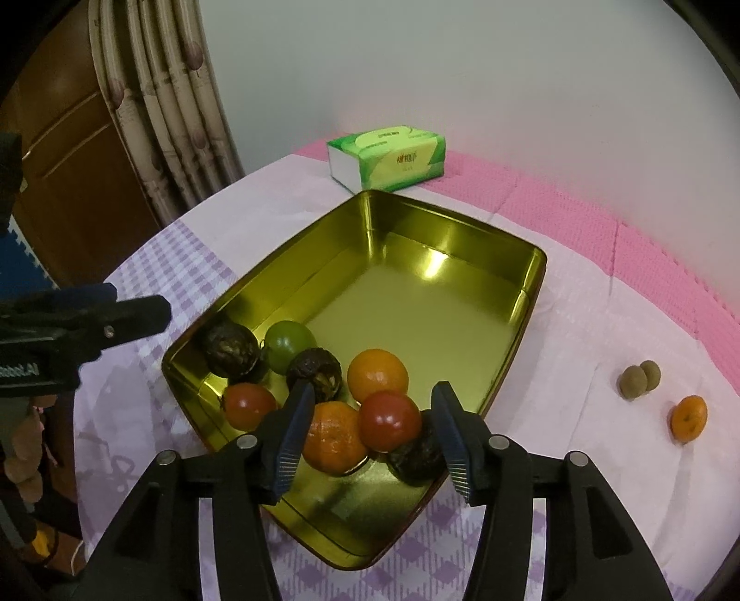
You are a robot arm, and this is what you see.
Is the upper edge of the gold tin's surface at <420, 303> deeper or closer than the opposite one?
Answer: deeper
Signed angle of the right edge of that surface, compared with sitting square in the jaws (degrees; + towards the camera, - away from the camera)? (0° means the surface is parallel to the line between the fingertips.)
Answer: 6
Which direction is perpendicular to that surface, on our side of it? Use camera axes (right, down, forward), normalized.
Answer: x=-0.10, y=-0.64, z=-0.76
